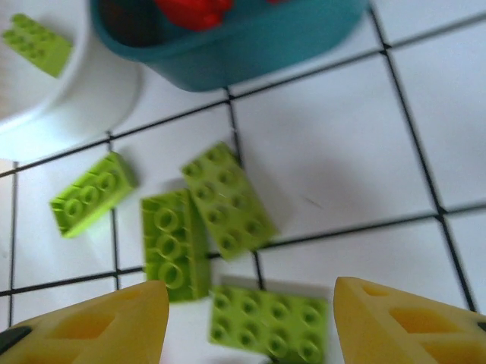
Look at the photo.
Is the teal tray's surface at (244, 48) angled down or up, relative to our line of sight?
Down.

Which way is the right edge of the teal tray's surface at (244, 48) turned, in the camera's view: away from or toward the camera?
Away from the camera.

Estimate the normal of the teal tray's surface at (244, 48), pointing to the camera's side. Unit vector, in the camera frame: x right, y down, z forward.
[0.19, 0.98, -0.07]

